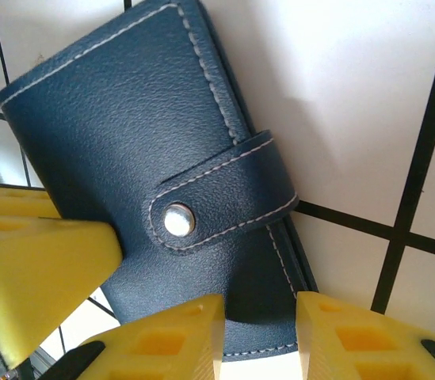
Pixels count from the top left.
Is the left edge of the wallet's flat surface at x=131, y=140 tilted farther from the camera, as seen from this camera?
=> Yes.
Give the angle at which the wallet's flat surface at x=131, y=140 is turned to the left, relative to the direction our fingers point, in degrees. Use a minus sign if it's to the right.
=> 15
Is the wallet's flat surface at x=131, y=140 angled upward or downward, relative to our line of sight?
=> Downward.
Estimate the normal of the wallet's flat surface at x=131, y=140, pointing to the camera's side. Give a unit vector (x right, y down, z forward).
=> x=-0.37, y=0.30, z=-0.88
